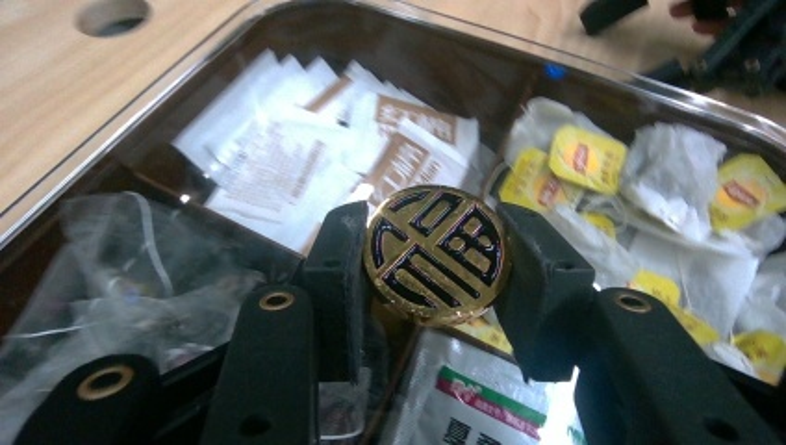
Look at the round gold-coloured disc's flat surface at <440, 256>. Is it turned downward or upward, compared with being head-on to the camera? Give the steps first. Normal (right, down, forward): [-0.01, -0.50, -0.87]
Result: Up
